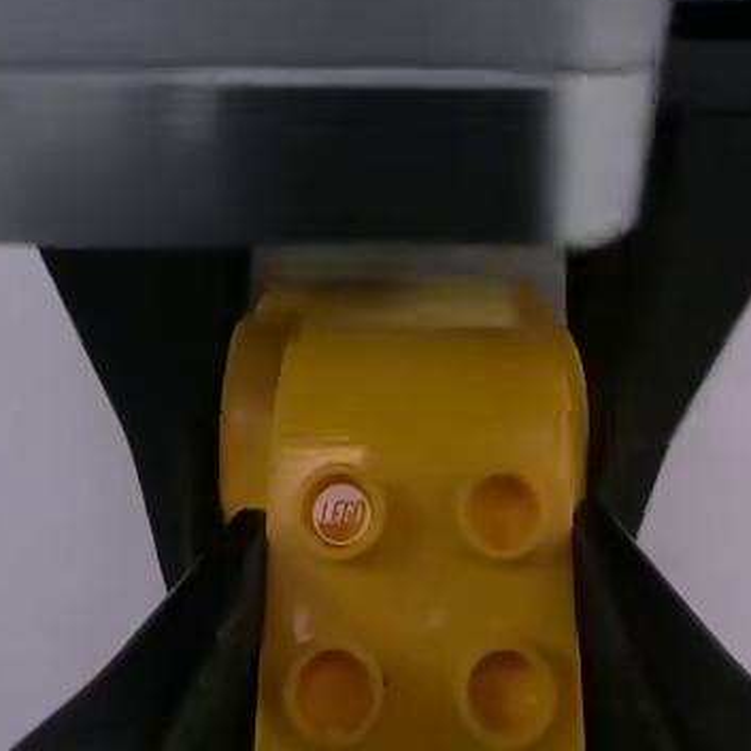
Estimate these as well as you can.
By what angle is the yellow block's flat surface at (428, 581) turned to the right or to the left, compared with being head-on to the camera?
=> To the right by 4°.
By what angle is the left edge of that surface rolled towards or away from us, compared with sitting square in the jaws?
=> Towards us by 4°.
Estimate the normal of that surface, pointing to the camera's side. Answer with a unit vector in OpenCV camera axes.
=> (0.00, -0.14, -0.99)
